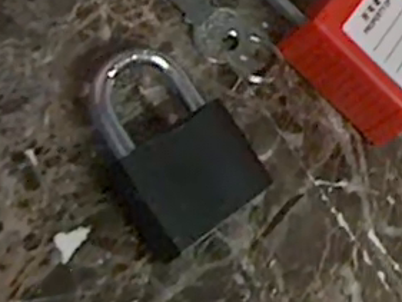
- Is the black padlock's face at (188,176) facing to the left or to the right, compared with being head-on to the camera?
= Right
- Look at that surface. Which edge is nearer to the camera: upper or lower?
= Lower
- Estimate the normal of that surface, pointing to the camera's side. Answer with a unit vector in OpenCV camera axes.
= [0.49, -0.31, -0.81]
